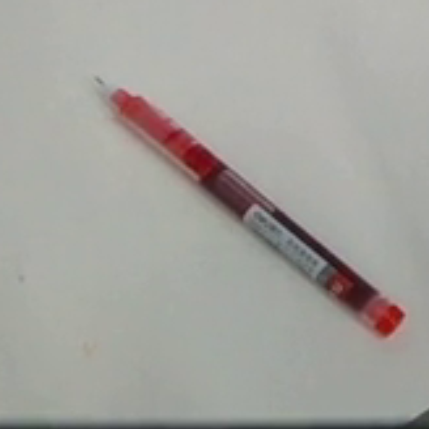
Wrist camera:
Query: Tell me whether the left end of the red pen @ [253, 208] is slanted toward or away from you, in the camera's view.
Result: Away.
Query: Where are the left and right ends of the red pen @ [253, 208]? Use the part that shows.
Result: [97, 77] and [396, 329]
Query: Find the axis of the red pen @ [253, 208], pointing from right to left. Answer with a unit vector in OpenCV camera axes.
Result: [-0.69, -0.64, 0.32]
